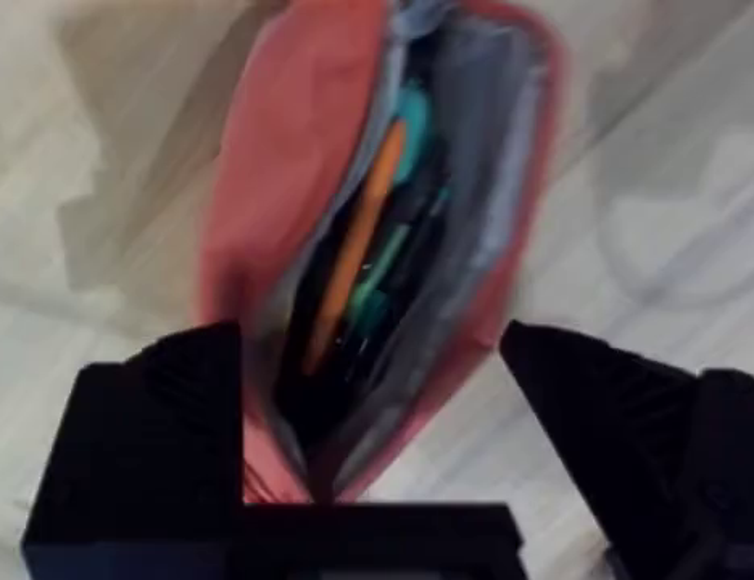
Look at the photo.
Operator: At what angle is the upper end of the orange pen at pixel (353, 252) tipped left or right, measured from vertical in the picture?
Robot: 20° right.
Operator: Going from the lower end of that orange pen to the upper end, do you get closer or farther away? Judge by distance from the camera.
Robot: Closer.
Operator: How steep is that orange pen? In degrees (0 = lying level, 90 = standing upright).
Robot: 2°.
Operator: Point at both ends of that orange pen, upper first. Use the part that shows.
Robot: (401, 121) and (307, 374)
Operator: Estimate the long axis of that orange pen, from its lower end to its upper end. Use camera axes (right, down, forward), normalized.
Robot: (0.34, -0.89, -0.32)
